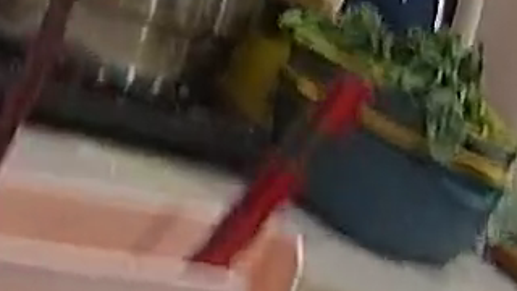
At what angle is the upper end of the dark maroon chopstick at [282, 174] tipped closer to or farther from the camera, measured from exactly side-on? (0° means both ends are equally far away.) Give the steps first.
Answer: Ends: upper [362, 78]; lower [200, 269]
Axis, lower to upper (right, down, forward): (0.66, -0.75, 0.03)
Result: 2° farther.
